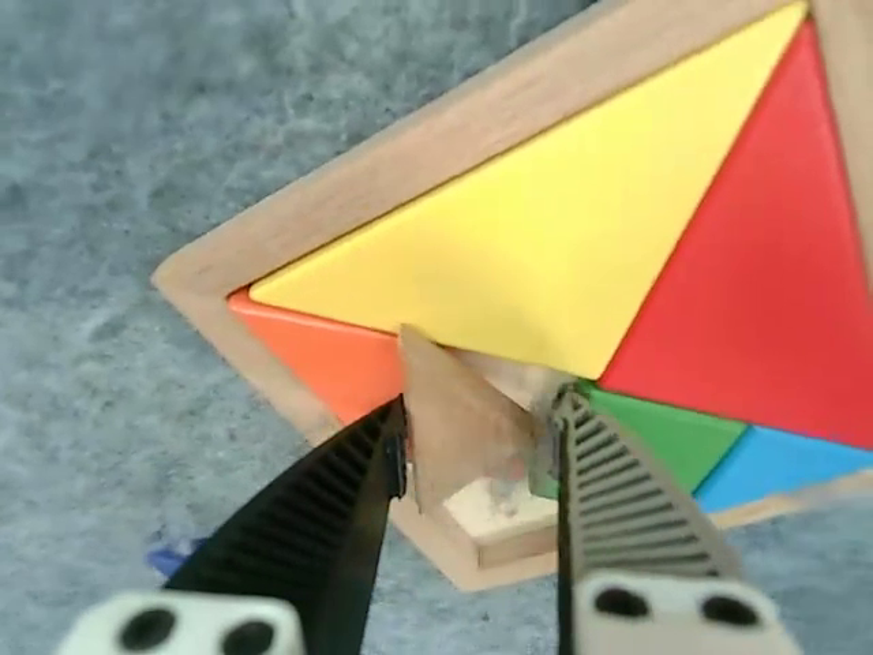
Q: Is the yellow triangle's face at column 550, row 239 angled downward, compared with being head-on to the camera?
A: Yep
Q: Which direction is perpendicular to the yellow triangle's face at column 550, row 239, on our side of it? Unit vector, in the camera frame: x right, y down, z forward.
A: x=-0.06, y=0.60, z=-0.79
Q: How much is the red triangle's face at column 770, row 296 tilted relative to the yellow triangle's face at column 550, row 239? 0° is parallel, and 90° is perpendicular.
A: 1 deg
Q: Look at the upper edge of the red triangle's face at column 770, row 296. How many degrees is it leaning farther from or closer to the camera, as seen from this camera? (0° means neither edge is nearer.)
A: Closer by 37 deg
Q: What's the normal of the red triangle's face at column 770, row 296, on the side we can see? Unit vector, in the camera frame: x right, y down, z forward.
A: x=-0.05, y=0.60, z=-0.80
